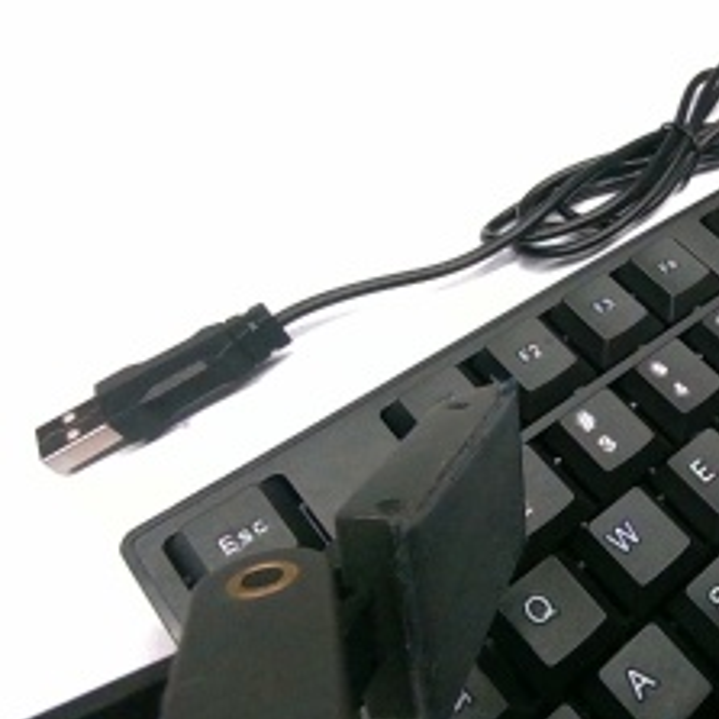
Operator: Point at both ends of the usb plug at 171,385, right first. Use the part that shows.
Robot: 278,320 and 44,460
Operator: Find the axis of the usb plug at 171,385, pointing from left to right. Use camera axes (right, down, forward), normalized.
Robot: [0.81, -0.58, 0.08]
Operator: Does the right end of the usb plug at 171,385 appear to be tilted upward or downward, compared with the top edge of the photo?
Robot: up
